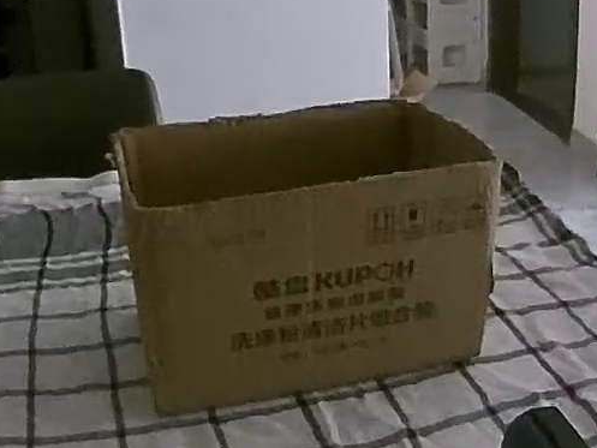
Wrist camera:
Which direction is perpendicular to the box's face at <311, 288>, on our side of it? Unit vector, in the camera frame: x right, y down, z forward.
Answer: x=0.26, y=0.43, z=-0.86
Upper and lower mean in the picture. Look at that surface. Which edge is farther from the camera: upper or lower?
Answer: lower
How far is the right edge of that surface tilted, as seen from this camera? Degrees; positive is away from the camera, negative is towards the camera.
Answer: 19
